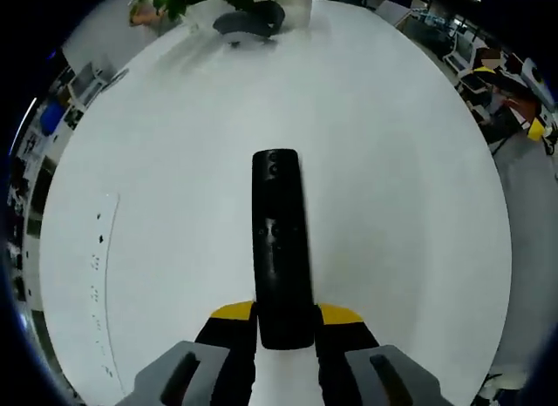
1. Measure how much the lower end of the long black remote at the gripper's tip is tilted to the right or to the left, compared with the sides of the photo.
right by 4°
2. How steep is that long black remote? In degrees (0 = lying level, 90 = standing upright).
1°
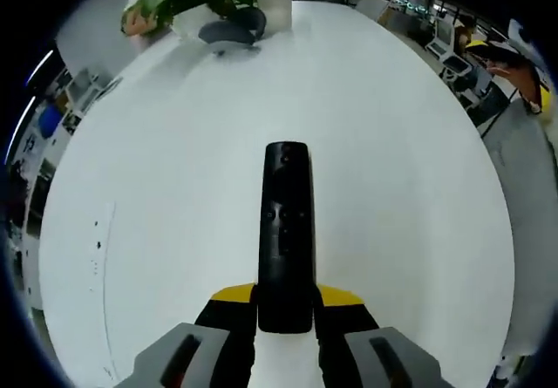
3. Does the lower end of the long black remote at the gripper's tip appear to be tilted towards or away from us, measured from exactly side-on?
towards
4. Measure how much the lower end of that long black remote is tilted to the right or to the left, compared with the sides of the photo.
left by 1°
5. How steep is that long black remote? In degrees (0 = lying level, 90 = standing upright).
2°
